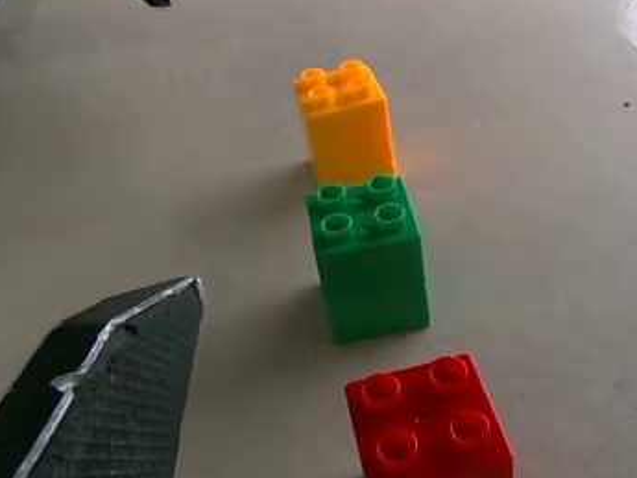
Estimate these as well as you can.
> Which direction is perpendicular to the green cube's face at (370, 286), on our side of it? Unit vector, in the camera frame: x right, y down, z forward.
(0.07, 0.58, -0.81)
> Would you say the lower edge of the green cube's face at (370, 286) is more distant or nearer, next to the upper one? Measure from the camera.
More distant.
